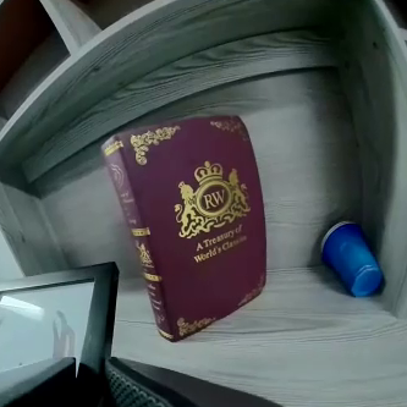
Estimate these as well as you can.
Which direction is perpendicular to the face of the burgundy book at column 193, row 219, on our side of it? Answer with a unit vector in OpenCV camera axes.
(0.63, -0.02, -0.78)

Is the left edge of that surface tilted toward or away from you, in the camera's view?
Toward me.

